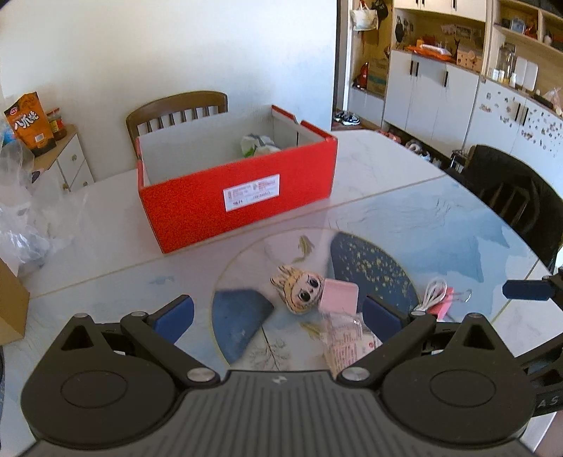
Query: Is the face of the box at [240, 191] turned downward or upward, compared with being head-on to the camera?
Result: down
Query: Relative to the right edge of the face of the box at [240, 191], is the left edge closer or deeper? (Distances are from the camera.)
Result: closer
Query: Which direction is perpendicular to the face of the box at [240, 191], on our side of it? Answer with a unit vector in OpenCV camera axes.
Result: x=0.47, y=0.63, z=-0.62
